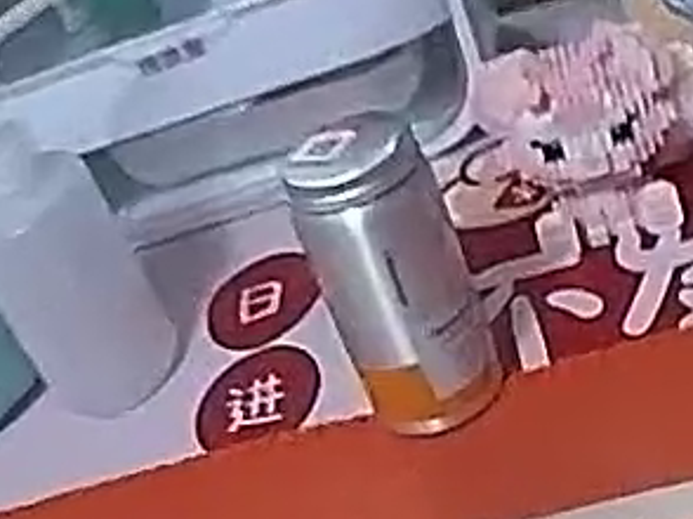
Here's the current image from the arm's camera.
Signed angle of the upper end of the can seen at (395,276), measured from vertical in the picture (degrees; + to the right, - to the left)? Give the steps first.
Ends: upper (332,126); lower (460,425)
Result: -23
